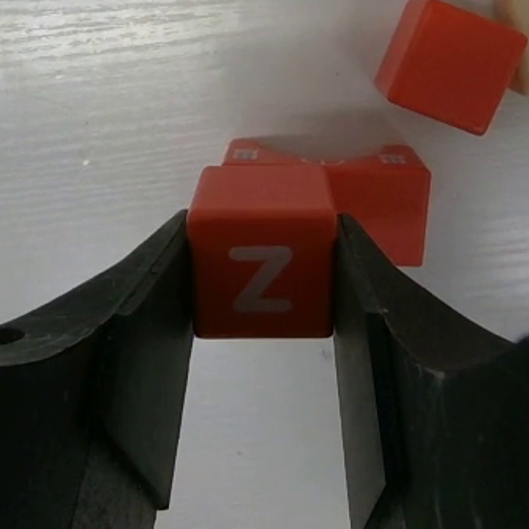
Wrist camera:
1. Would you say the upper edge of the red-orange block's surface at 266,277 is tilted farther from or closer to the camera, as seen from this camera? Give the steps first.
Normal (right, down, forward): (-0.06, 0.45, -0.89)
Result: closer to the camera
